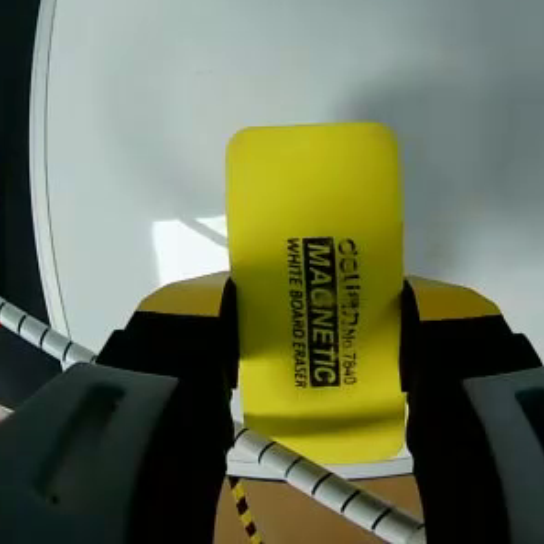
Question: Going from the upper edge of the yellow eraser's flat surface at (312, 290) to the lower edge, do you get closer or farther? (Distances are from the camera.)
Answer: farther

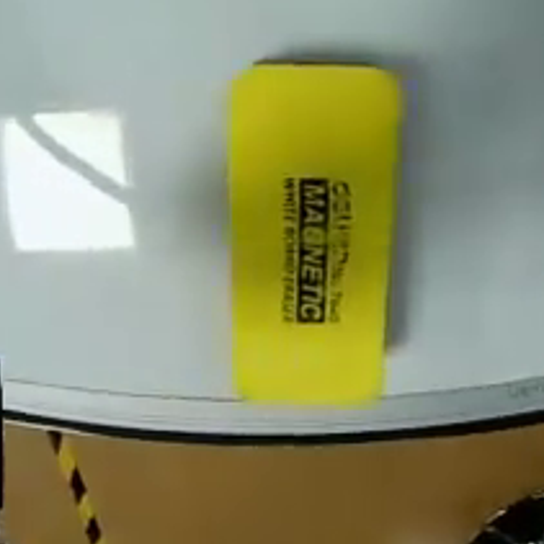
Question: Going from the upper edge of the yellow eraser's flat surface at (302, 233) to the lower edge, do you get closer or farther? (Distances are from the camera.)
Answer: farther

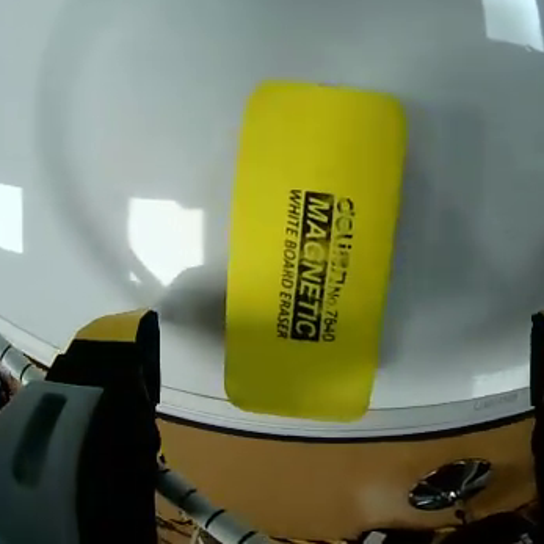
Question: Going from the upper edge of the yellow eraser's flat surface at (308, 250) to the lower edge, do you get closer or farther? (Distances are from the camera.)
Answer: farther

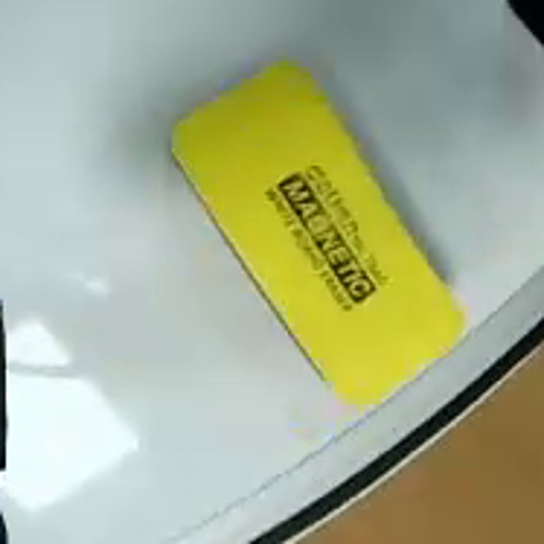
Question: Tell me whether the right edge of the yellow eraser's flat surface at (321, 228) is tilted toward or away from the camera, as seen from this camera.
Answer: away from the camera

